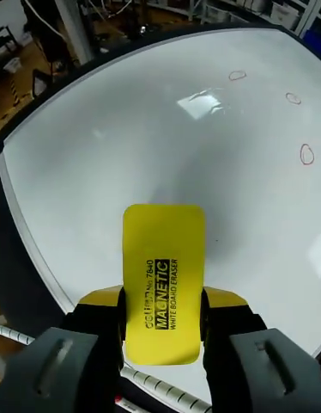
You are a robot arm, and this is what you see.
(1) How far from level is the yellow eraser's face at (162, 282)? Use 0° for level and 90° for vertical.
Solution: 3 degrees
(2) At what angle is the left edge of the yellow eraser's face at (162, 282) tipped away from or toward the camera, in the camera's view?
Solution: 1 degree toward the camera
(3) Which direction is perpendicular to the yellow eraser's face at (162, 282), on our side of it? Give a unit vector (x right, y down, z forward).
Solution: [0.00, -0.23, -0.97]
